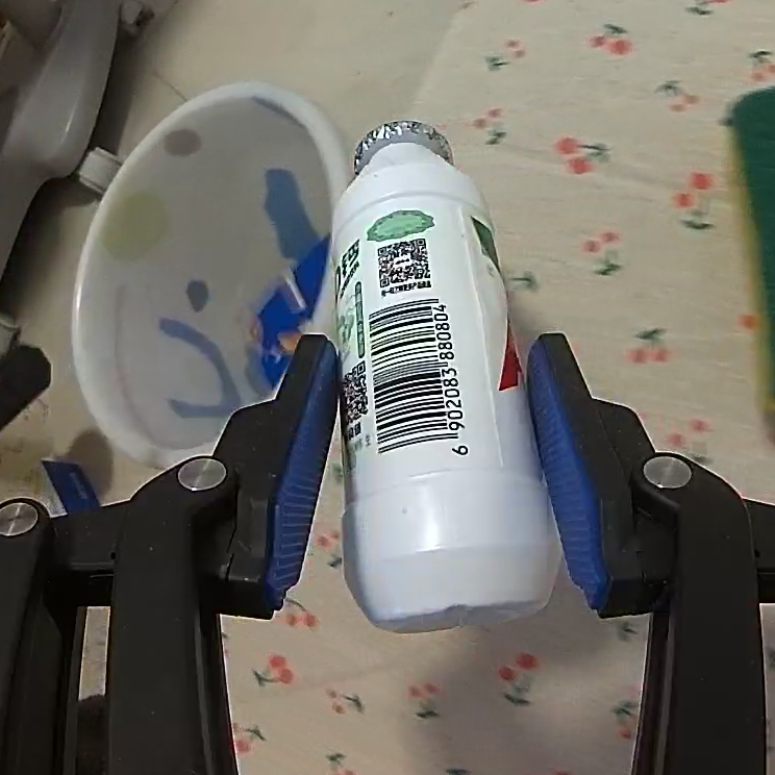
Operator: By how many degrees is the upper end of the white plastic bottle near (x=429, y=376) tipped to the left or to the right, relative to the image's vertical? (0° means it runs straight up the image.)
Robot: left by 7 degrees
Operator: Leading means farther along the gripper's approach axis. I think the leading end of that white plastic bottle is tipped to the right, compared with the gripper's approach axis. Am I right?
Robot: no
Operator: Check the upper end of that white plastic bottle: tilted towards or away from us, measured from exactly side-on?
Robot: away
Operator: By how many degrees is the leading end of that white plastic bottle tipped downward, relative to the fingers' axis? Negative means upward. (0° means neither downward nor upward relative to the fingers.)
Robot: -37
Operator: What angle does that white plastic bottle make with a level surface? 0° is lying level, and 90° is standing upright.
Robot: 11 degrees
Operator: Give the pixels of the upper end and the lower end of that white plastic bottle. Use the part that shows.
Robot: (x=399, y=121) and (x=461, y=627)
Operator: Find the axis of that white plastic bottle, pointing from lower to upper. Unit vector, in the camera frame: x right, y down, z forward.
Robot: x=-0.08, y=-0.93, z=0.36
